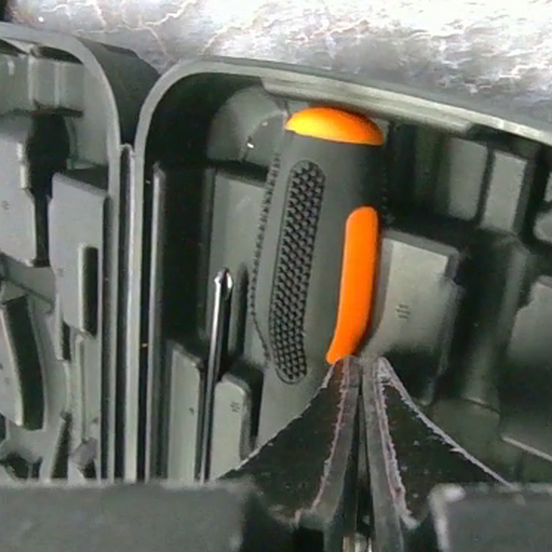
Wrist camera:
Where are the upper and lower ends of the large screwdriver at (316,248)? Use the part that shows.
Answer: (335,108) and (299,384)
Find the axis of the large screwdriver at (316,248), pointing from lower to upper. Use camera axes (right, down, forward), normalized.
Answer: (0.11, -0.97, -0.22)
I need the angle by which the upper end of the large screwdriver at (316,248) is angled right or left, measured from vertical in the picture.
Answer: 7° right
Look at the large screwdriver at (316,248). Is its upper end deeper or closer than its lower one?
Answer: closer
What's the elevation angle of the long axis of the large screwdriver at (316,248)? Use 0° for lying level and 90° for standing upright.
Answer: 4°
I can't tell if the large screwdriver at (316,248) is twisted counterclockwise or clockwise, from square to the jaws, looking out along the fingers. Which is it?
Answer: clockwise
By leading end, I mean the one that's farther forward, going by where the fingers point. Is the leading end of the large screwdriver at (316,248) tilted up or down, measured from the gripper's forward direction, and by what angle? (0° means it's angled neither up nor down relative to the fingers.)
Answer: 53° up
